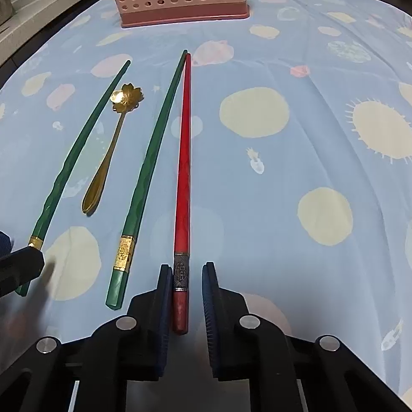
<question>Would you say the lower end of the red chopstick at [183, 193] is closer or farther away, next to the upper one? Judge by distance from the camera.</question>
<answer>closer</answer>
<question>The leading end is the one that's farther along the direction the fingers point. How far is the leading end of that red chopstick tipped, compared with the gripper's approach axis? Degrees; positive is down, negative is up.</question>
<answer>-46</answer>
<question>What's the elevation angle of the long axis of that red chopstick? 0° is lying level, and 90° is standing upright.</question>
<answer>1 degree</answer>
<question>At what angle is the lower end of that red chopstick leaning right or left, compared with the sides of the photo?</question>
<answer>left by 2 degrees</answer>
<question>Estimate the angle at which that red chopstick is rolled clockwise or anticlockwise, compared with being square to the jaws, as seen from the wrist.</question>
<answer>clockwise by 1 degree</answer>
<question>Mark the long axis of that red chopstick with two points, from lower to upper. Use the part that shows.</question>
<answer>[179, 334] and [188, 53]</answer>
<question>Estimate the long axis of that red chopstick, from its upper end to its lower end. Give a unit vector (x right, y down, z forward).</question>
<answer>x=0.02, y=0.87, z=-0.49</answer>
